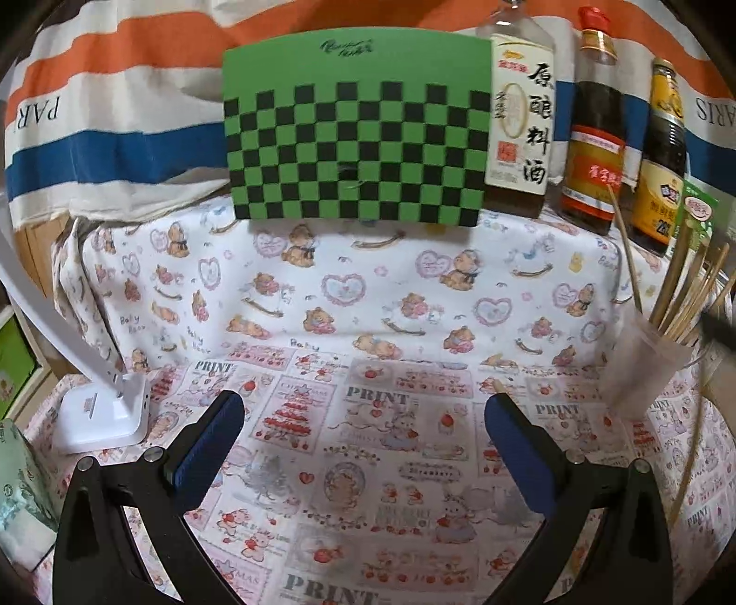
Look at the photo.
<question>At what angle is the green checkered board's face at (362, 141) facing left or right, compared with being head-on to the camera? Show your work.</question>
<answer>Normal (right, down, forward): (-0.09, 0.57, -0.81)
Result: 6° left</answer>
